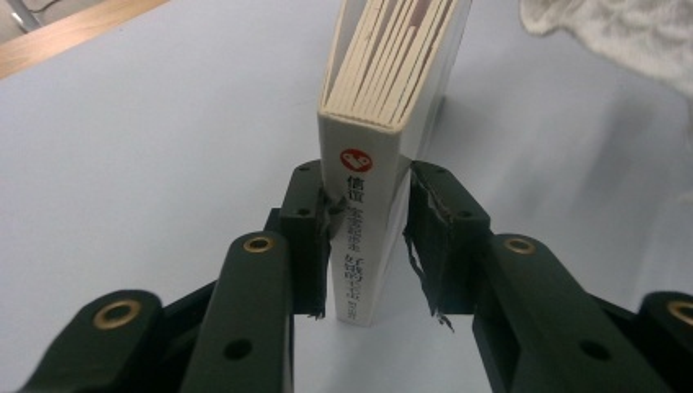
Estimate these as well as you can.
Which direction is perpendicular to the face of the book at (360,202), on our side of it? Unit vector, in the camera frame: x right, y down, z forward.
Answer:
(-0.20, 0.71, -0.68)
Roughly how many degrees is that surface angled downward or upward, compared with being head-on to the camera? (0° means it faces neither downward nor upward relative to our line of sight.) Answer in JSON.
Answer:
{"direction": "down", "degrees": 47}
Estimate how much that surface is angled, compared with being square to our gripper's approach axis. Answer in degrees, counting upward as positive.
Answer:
-29
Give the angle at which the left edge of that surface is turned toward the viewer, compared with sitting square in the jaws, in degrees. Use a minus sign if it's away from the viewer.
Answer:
-12
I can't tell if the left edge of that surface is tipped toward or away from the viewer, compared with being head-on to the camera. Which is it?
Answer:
Away
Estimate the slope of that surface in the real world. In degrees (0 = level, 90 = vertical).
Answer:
81 degrees
